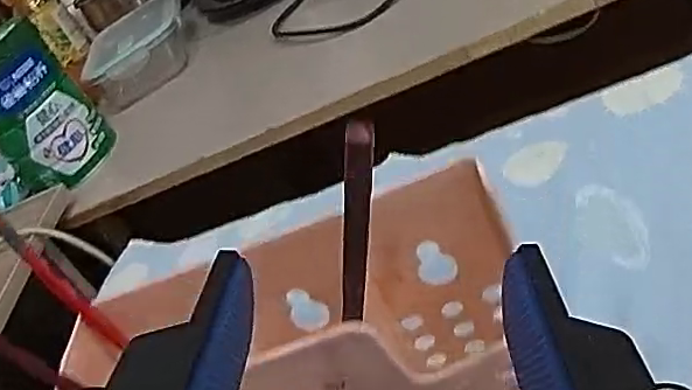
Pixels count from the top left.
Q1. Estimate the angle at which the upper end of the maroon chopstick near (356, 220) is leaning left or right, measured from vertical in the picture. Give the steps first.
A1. Ends: upper (360, 119); lower (352, 321)
Result: 2 degrees right

